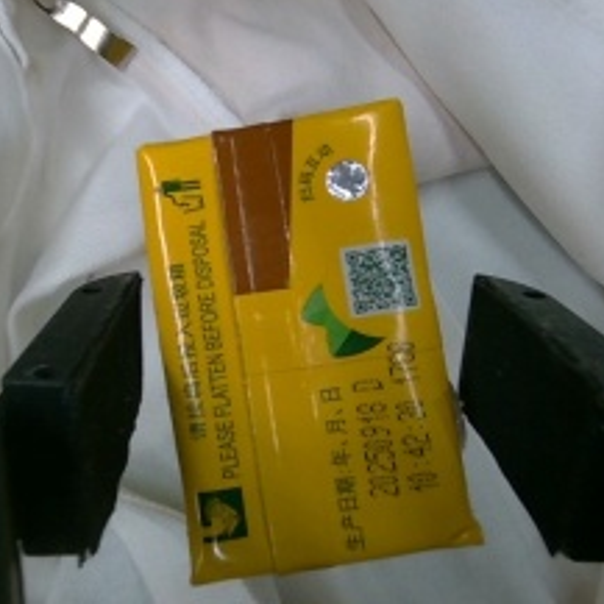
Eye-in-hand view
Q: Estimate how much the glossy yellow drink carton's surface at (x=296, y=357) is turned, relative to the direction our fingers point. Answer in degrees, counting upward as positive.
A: 23
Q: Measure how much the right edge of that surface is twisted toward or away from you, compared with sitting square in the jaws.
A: toward me by 3 deg
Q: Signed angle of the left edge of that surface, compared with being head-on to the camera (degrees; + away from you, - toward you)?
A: -2
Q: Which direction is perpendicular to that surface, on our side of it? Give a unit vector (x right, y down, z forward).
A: (0.05, -0.03, -1.00)
